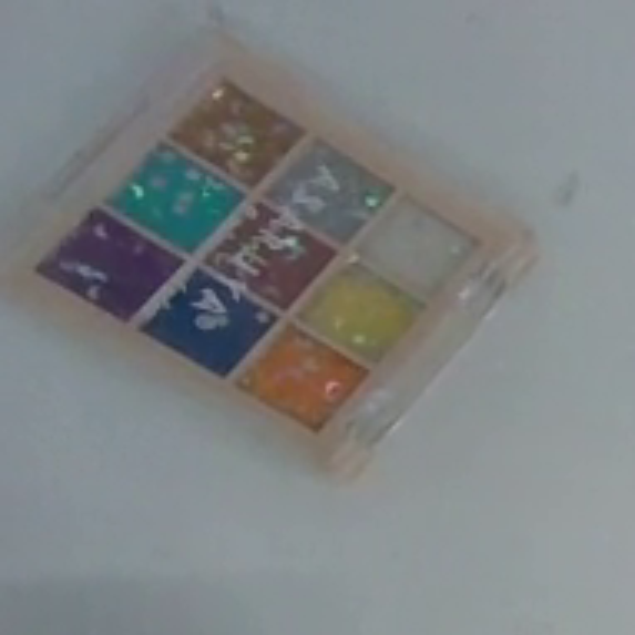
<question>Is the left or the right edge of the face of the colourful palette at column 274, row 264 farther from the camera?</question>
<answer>The left edge.</answer>
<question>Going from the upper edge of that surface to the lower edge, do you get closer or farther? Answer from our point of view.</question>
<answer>Closer.</answer>
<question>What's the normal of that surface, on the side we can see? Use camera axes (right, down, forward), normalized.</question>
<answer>x=-0.23, y=-0.41, z=-0.88</answer>
